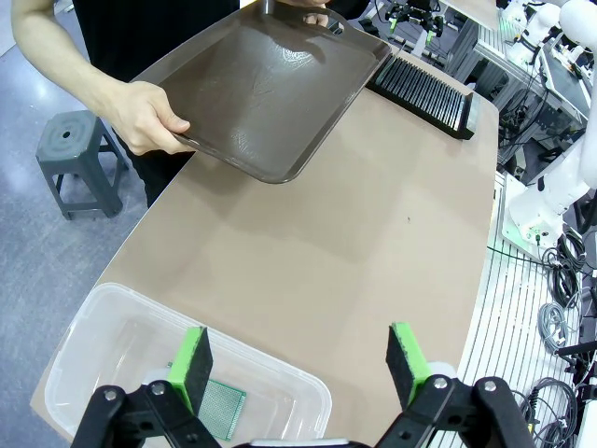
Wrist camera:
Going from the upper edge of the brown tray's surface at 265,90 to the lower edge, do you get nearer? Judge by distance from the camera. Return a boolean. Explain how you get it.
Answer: Normal (right, down, forward): x=0.11, y=-0.42, z=-0.90
Result: True
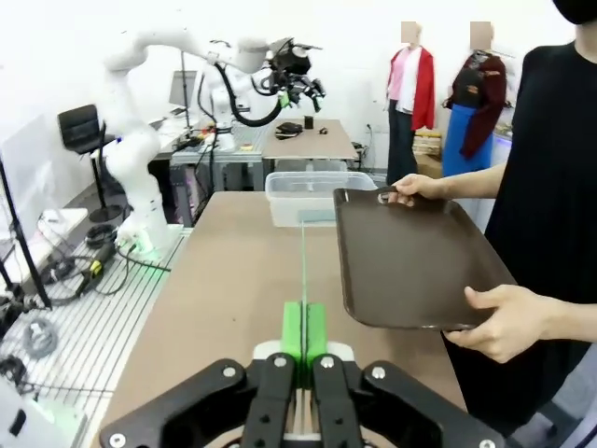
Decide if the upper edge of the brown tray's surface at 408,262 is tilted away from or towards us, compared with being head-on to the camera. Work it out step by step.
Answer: Normal (right, down, forward): x=0.02, y=-0.87, z=-0.49
Result: Away from us.
